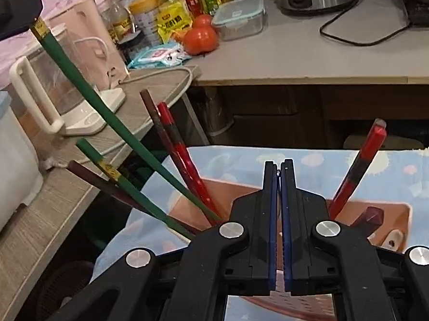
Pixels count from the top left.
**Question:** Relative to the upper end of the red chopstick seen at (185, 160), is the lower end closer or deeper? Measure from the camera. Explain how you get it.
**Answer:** Ends: lower (214, 215); upper (160, 102)
Axis, upper to lower (right, down, forward): x=0.42, y=0.89, z=0.19
Result: Deeper.

